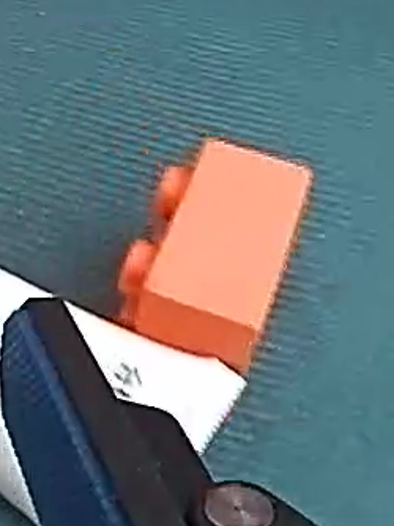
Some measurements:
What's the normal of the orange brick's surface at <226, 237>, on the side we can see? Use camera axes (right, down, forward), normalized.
[0.14, -0.53, -0.84]
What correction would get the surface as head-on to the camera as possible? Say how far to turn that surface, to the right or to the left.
Turn it left by 11°.
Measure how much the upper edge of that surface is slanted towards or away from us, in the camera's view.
Away by 34°.
